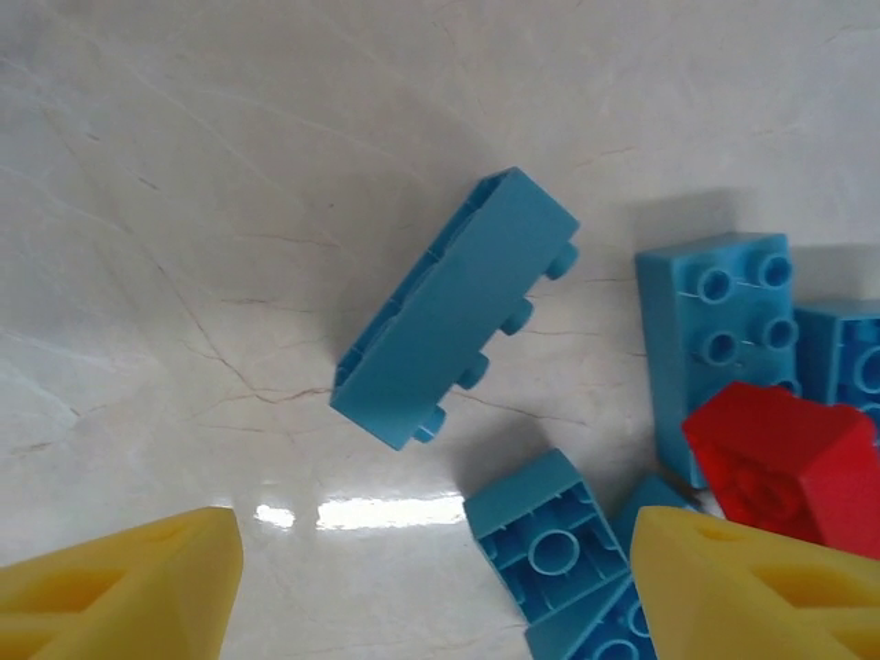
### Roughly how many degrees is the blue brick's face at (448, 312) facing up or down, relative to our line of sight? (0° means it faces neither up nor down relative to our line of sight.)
9° down

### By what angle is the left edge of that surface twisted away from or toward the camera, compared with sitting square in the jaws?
7° toward

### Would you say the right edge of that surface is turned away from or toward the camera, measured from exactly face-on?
Away

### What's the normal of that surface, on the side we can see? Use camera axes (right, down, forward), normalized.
x=0.13, y=0.19, z=-0.97

